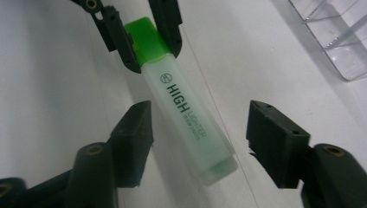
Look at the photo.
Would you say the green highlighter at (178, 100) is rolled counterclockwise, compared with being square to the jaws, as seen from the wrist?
Yep
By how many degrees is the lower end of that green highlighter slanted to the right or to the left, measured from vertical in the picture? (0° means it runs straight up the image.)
To the right by 29 deg
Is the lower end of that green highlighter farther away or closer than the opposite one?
Closer
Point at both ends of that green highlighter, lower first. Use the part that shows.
(221, 178) and (134, 20)
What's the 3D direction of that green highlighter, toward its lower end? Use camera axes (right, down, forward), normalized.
(0.45, 0.81, -0.37)
